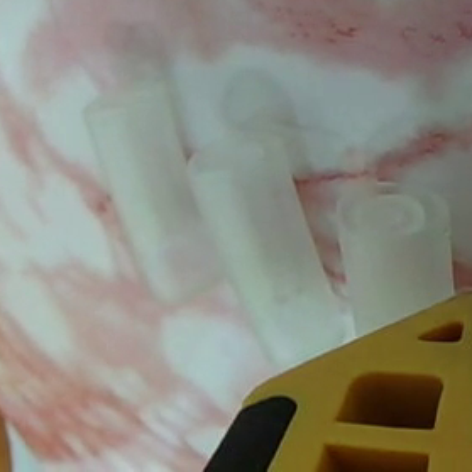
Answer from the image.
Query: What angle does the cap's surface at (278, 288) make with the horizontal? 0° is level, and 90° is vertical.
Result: 13°
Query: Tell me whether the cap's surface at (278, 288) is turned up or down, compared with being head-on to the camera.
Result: Down
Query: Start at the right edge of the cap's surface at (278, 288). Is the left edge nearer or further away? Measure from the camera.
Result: Further away
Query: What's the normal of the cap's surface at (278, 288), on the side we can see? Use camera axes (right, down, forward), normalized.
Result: x=-0.42, y=0.63, z=-0.65
